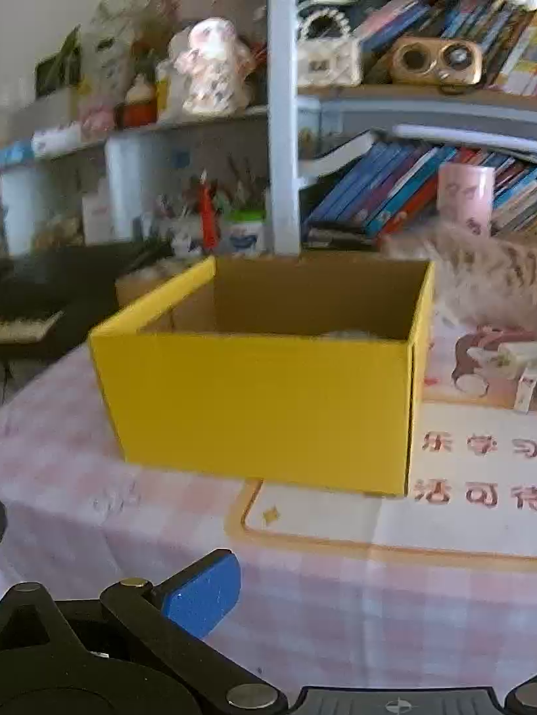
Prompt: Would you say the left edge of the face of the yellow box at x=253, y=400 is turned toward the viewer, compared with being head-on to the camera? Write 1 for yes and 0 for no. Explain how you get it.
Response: Normal (right, down, forward): [-0.33, 0.44, -0.84]
Result: 0

